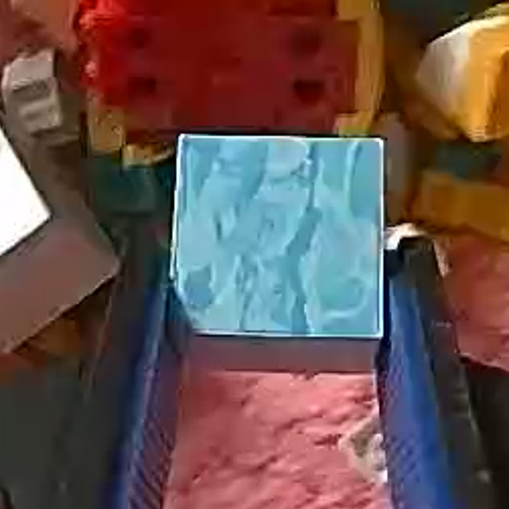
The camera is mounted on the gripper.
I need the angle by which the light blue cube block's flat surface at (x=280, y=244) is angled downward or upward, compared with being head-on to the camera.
up by 17 degrees
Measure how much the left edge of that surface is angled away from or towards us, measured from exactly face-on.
away by 3 degrees
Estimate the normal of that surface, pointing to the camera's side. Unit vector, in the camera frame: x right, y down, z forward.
[-0.08, -0.28, -0.96]
